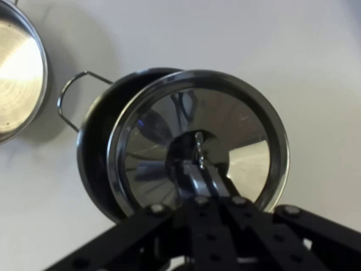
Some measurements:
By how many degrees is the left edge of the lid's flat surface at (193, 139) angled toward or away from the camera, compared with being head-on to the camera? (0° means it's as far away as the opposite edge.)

6° toward the camera

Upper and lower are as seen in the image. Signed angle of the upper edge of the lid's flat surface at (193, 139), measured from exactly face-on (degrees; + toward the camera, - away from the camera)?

4

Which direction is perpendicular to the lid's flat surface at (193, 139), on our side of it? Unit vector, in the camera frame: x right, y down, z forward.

[0.06, 0.06, -1.00]

